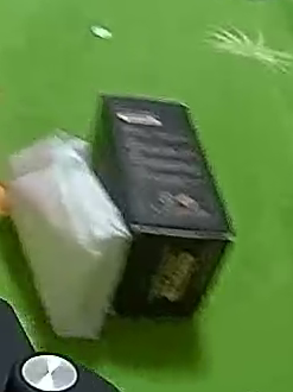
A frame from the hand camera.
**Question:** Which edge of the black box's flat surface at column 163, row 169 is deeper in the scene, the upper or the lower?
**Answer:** Upper

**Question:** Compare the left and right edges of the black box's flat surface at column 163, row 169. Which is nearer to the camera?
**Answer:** Left

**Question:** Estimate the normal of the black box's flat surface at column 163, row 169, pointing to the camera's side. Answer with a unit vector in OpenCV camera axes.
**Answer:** x=0.30, y=-0.76, z=-0.57

